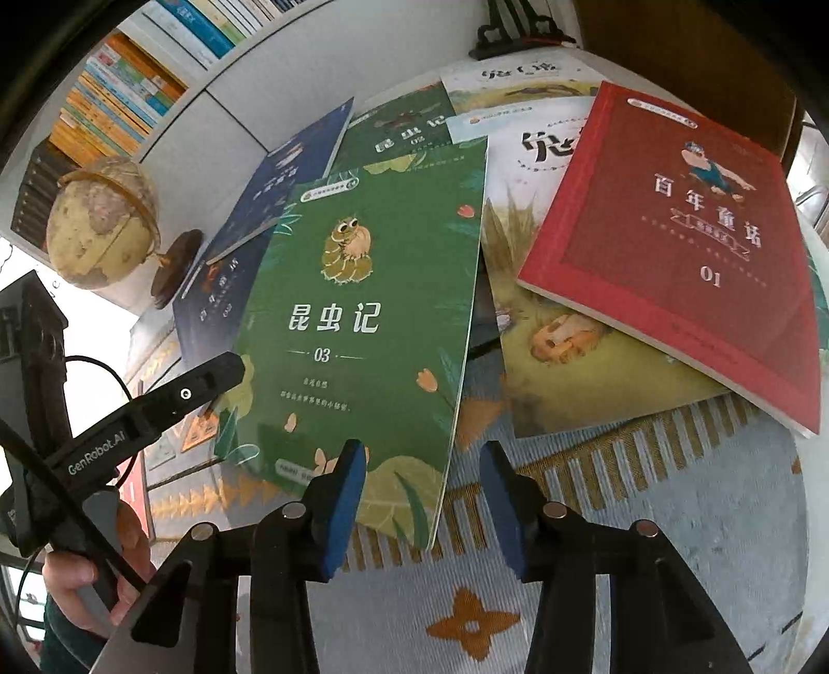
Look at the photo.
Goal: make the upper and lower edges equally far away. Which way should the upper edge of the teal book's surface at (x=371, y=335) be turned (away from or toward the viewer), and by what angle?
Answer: Turn it 20° toward the viewer
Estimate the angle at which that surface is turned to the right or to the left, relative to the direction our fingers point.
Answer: 26° left
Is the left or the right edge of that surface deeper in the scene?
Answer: Left
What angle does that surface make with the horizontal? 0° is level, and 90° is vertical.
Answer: 4°
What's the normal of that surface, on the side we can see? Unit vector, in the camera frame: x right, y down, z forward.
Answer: x=-0.41, y=-0.29, z=-0.87
